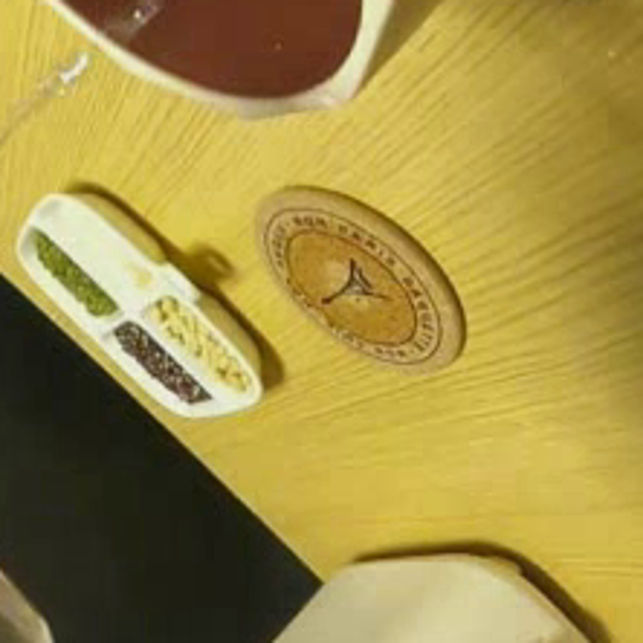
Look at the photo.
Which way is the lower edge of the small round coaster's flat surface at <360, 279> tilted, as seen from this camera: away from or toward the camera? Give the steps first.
Normal (right, down, forward): (-0.64, 0.64, -0.42)
Result: away
